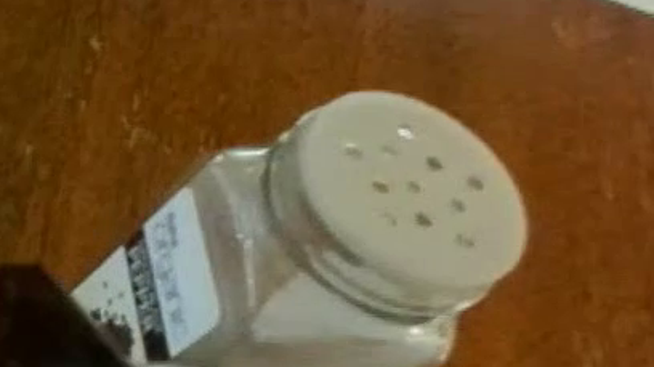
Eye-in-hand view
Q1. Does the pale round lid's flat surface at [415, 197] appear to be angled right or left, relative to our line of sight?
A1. Right.

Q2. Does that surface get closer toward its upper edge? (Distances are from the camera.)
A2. No.

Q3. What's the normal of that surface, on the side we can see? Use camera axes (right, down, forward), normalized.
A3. (0.56, -0.49, -0.66)

